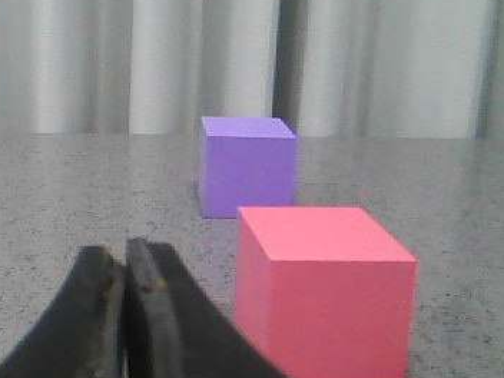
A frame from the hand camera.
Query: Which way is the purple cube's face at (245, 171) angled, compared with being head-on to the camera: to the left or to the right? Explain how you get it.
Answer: Normal (right, down, forward): (0.14, 0.33, -0.93)
Result: right
